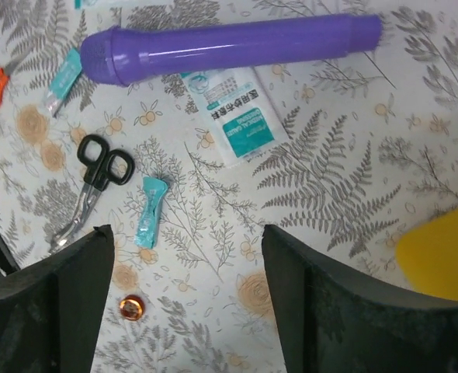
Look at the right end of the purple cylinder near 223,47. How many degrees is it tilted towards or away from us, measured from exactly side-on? 6° towards
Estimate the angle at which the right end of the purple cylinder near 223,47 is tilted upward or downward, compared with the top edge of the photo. 6° up
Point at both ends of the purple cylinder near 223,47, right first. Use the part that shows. 381,31 and 81,63
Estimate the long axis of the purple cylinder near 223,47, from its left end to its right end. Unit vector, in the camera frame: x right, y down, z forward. (1.00, -0.02, -0.09)
